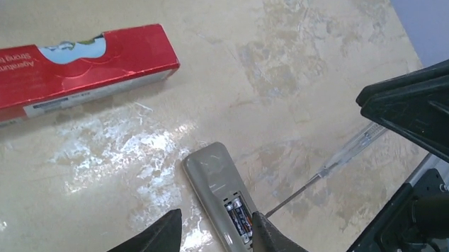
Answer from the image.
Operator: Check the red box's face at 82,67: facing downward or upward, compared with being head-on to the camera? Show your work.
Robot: Normal (right, down, forward): [0.45, -0.29, -0.84]
Result: upward
